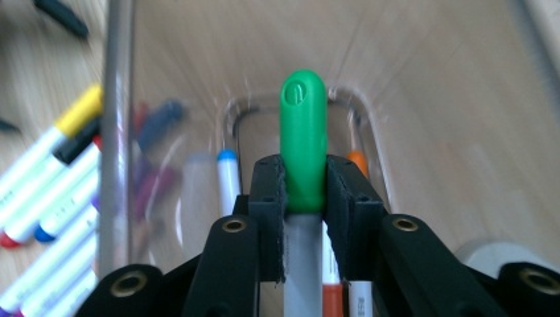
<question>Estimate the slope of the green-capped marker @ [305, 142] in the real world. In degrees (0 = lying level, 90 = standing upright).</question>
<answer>11°.</answer>
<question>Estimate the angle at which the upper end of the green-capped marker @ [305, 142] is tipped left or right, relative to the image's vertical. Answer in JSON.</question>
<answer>{"direction": "left", "degrees": 2}</answer>
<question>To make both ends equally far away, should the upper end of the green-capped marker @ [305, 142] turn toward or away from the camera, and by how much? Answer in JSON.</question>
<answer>{"turn": "toward", "degrees": 7}</answer>
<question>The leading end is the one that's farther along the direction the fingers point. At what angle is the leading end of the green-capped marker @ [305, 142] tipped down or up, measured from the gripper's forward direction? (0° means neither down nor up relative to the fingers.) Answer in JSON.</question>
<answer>{"direction": "up", "degrees": 69}</answer>
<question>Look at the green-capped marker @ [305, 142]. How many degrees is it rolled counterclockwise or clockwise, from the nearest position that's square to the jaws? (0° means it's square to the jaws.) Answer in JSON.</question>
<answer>{"direction": "counterclockwise", "degrees": 2}</answer>
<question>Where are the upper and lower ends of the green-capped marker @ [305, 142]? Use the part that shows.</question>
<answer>[303, 70] and [307, 212]</answer>
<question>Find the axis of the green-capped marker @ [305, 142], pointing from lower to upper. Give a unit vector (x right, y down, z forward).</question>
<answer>(-0.02, -1.00, 0.07)</answer>
